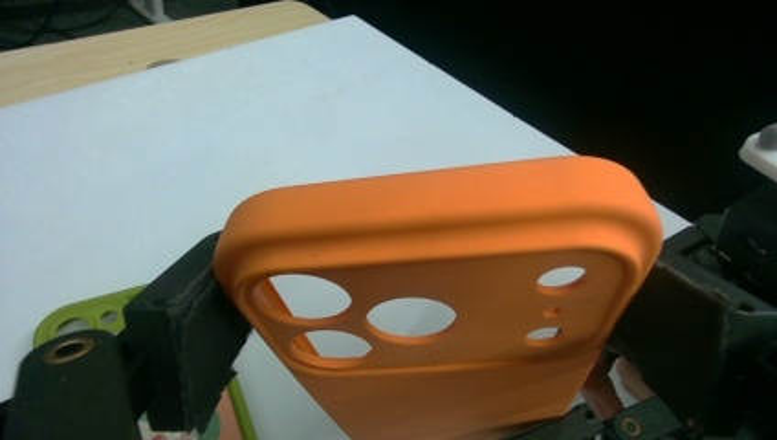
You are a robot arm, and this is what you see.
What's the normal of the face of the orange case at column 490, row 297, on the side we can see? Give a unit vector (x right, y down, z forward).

x=-0.02, y=0.71, z=-0.71

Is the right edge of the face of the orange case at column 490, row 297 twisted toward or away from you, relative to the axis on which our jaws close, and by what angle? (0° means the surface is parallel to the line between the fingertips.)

1° toward

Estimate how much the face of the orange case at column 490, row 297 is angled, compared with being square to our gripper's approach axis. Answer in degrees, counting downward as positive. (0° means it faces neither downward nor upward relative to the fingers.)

27

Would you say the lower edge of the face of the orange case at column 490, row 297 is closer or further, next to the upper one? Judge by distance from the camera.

further

